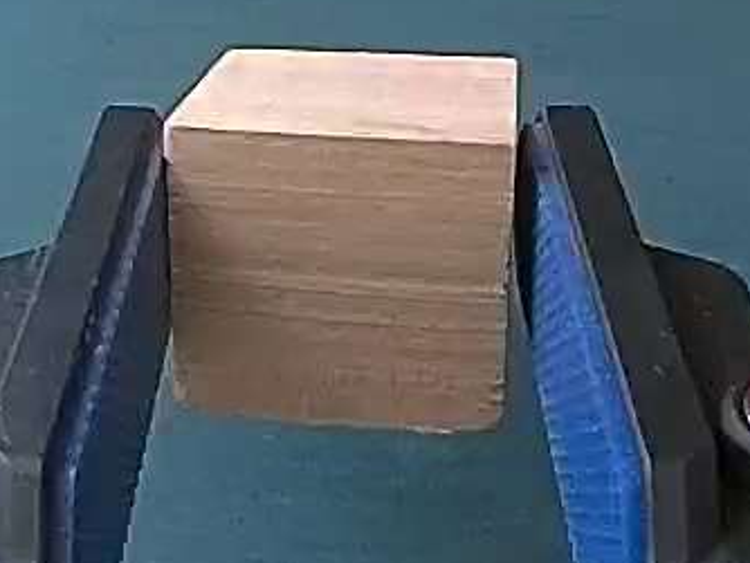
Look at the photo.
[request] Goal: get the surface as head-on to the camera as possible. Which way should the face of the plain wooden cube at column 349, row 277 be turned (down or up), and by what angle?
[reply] turn it 33 degrees up
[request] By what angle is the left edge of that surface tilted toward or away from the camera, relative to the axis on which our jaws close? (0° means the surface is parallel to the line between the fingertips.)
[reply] 8 degrees away from the camera
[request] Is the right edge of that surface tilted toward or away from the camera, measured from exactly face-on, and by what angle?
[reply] 9 degrees toward the camera
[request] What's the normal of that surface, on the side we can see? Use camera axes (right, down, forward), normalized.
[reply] (-0.11, 0.54, -0.84)
